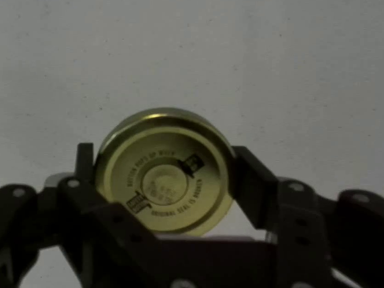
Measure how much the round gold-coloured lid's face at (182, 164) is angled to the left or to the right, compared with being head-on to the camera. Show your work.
Normal (right, down, forward): x=0.24, y=0.21, z=-0.95
Result: 12° to the right
